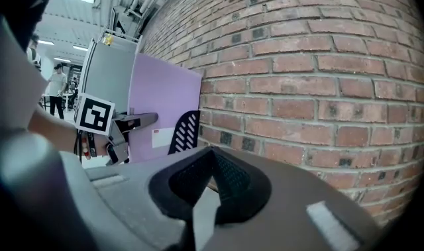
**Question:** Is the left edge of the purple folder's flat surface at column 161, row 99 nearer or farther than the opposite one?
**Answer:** nearer

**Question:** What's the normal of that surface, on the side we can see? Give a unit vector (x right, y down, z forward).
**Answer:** [0.78, 0.24, -0.57]

